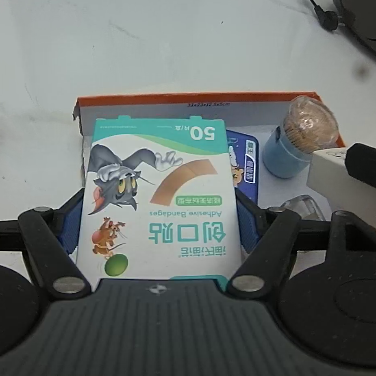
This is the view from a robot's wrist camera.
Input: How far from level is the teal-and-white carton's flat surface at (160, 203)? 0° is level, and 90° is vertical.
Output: 7°.
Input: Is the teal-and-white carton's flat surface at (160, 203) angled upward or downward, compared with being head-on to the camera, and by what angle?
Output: 23° up.
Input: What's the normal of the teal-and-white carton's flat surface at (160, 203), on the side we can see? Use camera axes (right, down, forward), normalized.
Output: x=0.09, y=-0.43, z=-0.90
